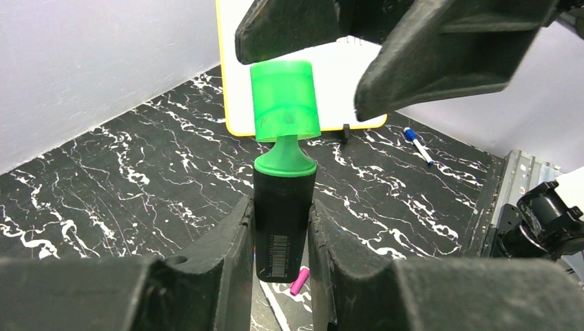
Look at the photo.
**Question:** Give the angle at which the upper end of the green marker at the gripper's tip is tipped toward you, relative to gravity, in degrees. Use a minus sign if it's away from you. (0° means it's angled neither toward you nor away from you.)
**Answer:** -24

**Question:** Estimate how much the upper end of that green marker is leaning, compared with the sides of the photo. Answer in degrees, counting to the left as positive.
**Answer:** -3

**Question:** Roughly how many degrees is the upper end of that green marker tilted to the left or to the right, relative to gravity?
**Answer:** 5° to the left.

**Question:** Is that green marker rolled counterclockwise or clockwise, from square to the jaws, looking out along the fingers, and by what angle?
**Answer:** 3° clockwise.

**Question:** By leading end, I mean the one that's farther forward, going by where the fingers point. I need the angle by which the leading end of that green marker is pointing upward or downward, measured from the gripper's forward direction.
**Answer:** 64° upward.

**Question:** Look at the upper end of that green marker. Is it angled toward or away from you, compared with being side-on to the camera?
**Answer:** Toward me.

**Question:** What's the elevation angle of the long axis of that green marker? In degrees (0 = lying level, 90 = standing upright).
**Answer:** 65°.

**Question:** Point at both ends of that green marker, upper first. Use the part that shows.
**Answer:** 288,60 and 277,282

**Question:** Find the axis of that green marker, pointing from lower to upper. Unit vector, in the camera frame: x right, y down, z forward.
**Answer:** x=0.06, y=-0.92, z=-0.39

